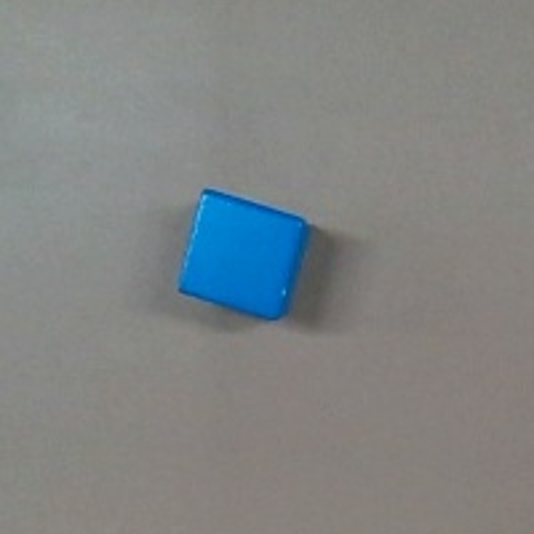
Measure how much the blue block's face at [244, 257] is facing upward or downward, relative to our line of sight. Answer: up by 3°
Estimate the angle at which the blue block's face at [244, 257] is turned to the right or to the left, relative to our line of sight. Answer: left by 8°
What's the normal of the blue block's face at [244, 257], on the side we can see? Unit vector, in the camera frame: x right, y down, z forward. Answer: [-0.11, -0.04, -0.99]
